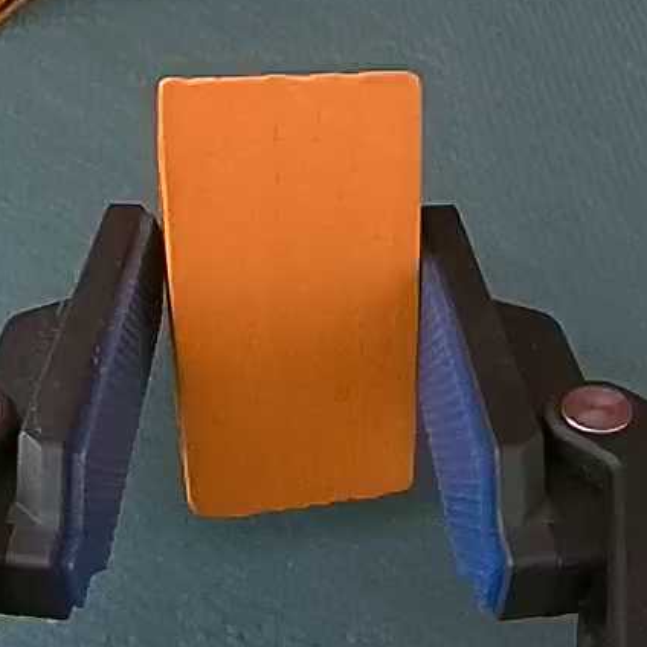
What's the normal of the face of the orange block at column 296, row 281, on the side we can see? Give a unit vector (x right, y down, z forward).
(0.18, 0.44, -0.88)
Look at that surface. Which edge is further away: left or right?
The right edge.
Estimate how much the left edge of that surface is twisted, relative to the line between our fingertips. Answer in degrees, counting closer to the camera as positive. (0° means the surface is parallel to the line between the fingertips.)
8
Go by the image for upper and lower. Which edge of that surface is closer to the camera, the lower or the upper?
The upper edge.
